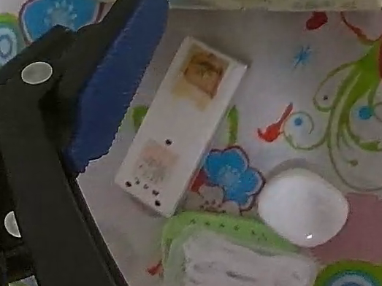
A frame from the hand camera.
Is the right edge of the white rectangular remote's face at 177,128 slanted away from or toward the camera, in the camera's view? Toward
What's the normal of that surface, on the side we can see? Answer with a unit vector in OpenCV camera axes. x=-0.36, y=0.14, z=-0.92
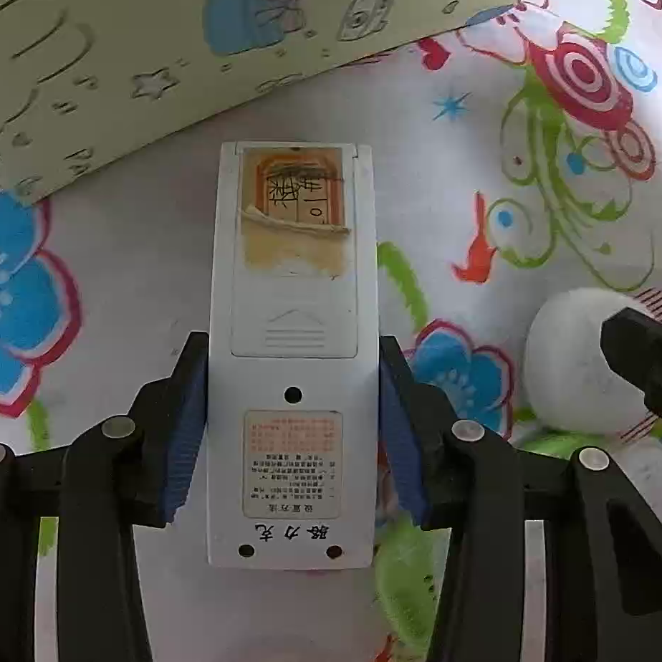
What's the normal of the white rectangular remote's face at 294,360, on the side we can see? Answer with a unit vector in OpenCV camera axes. x=0.10, y=-0.07, z=-0.99
